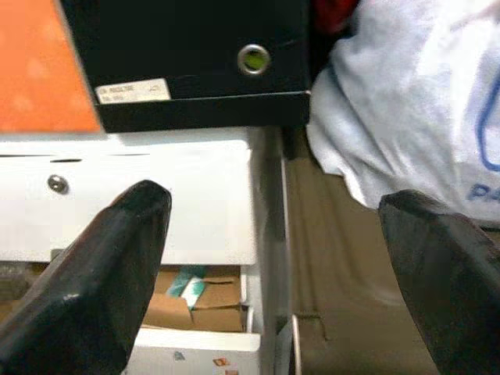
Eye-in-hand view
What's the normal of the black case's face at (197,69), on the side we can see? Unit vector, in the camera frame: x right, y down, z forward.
x=-0.11, y=0.59, z=-0.80
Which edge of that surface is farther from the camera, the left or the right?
Left
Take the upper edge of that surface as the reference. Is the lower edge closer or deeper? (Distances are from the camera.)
Deeper
